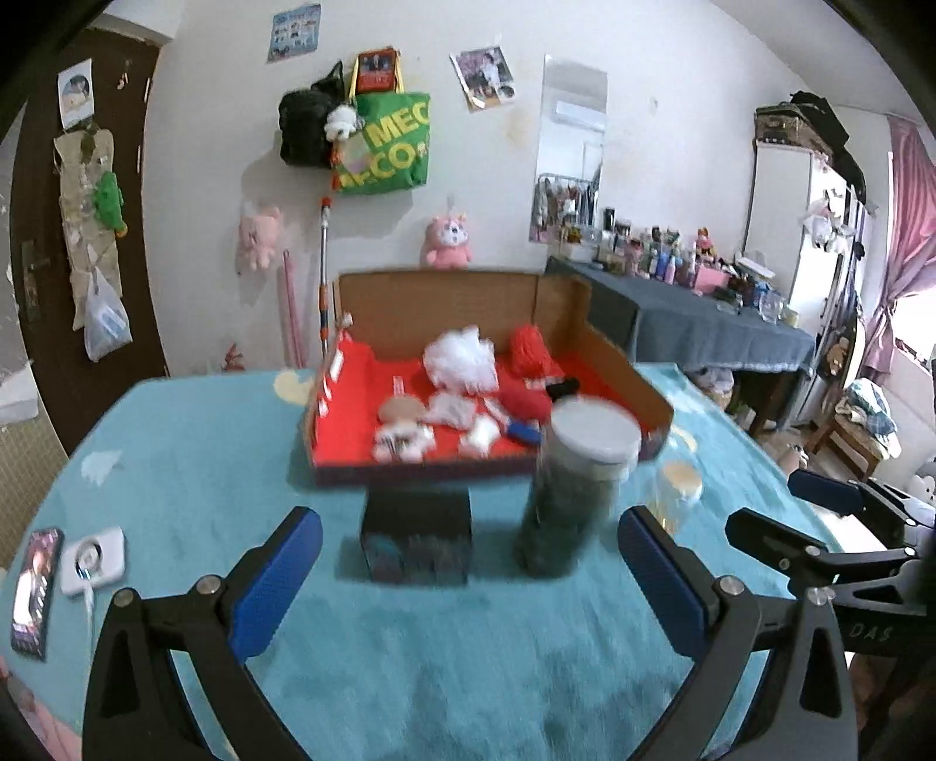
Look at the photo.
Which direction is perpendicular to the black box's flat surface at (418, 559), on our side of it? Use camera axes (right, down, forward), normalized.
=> x=0.07, y=0.47, z=-0.88
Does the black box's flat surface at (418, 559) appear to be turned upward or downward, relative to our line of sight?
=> down
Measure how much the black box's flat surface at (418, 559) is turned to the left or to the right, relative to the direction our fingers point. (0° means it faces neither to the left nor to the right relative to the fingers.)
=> right by 4 degrees
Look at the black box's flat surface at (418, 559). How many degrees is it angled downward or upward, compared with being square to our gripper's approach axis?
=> down by 17 degrees
